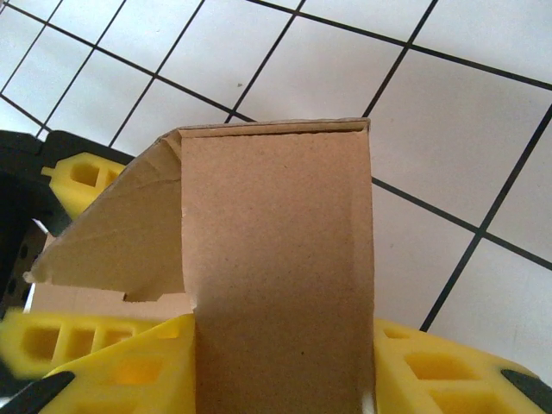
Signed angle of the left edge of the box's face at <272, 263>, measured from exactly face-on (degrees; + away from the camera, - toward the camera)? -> 6
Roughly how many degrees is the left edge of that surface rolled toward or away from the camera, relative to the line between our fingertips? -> away by 5 degrees
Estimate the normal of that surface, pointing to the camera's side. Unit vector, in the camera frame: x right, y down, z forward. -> (-0.10, -0.12, -0.99)
